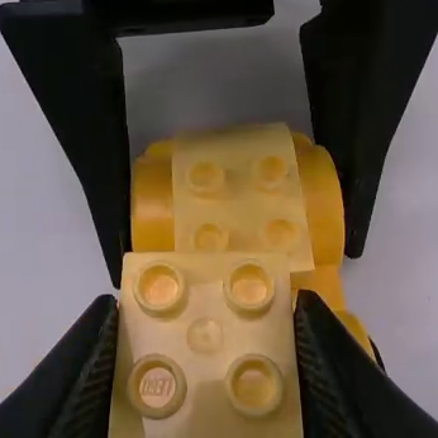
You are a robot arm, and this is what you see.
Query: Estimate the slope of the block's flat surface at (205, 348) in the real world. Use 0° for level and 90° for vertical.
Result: 5°
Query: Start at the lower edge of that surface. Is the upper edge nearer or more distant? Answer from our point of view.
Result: More distant
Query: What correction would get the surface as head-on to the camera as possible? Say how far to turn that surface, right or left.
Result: 0°
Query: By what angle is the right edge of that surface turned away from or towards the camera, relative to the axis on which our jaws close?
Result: Away from the camera by 1°
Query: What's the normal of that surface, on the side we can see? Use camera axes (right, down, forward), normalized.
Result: (0.03, -0.42, -0.90)
